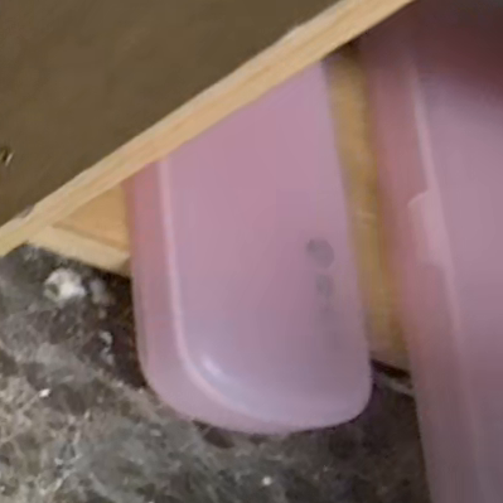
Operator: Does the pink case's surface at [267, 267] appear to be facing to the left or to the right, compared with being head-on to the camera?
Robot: right
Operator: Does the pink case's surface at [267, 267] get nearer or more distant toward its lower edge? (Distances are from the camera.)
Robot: nearer
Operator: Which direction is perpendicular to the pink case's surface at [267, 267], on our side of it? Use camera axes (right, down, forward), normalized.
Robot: [0.72, -0.37, -0.59]
